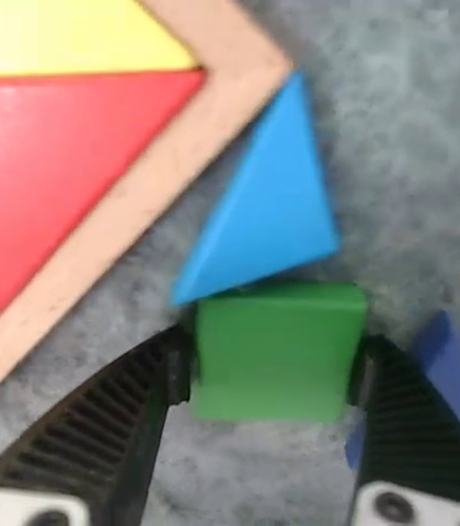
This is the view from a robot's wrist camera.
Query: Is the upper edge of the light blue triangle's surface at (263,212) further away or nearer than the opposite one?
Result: nearer
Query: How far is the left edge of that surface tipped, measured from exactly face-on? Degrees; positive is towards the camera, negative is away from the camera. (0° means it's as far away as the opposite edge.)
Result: 5
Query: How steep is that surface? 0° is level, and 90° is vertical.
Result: 3 degrees
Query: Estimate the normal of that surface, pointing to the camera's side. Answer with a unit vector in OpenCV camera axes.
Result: x=0.02, y=0.50, z=-0.86
